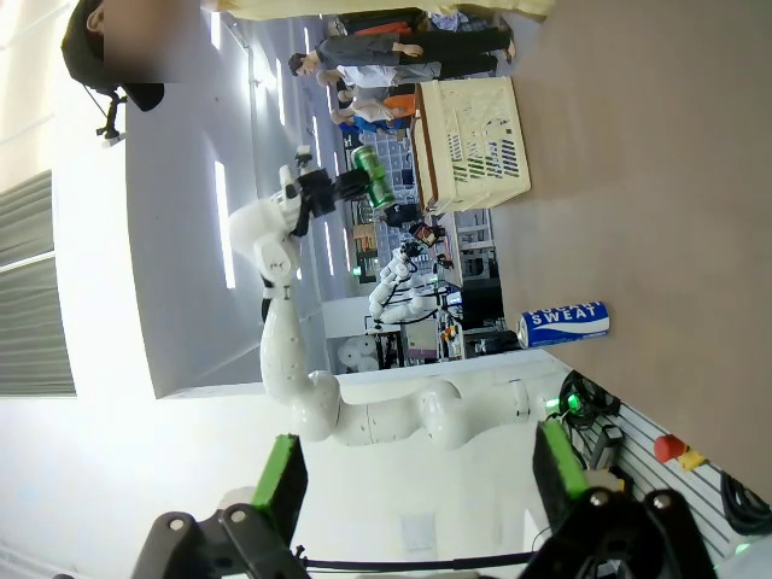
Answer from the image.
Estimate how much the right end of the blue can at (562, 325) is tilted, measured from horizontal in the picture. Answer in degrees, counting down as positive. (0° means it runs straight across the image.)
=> -11
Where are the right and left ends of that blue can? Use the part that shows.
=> (608, 316) and (517, 334)
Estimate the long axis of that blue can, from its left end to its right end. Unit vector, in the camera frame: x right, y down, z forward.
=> x=0.97, y=-0.18, z=-0.14
